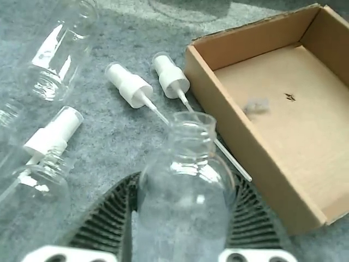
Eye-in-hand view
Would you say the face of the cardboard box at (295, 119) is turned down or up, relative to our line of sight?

up

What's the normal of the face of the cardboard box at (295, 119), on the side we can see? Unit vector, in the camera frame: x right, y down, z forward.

x=0.06, y=-0.49, z=-0.87

